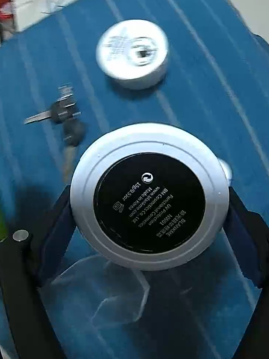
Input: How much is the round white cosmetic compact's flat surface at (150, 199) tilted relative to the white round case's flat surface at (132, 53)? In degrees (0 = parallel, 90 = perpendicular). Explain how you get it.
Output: Normal (right, down, forward): x=-0.14, y=0.22, z=-0.97
Other normal: x=-0.22, y=0.13, z=-0.97
Result: 6 deg
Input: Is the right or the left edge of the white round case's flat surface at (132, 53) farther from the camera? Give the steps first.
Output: Normal (right, down, forward): x=-0.22, y=0.13, z=-0.97
Result: The left edge
